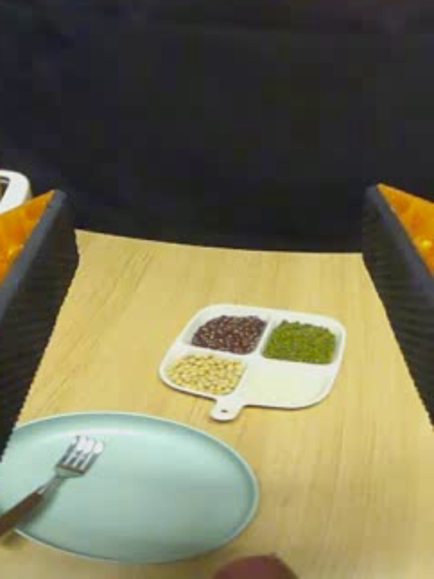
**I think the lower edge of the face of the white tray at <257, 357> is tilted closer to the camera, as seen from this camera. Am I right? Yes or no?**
yes

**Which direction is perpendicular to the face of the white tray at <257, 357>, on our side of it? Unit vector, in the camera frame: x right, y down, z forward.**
x=-0.01, y=-0.76, z=-0.65

